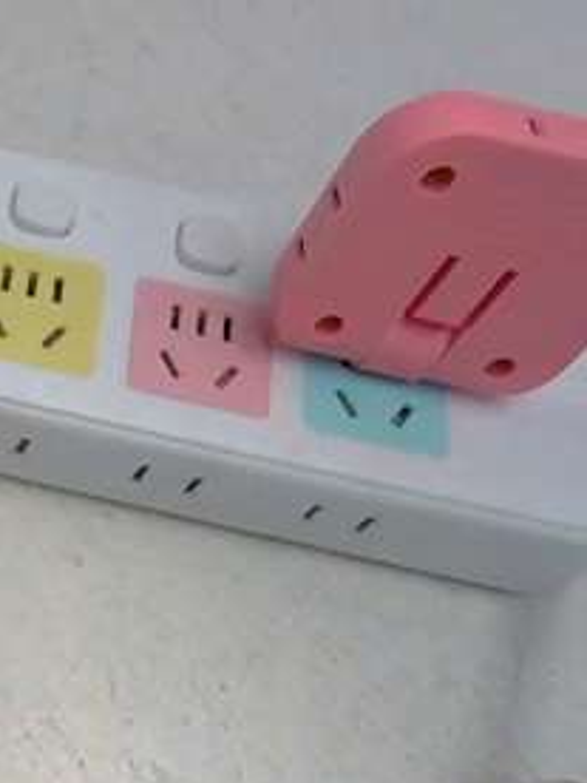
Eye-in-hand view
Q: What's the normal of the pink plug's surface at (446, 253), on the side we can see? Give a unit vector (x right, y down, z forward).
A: (0.12, 0.64, -0.76)
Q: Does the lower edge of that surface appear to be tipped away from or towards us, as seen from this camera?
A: Away.
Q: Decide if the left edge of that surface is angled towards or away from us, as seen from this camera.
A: Towards.
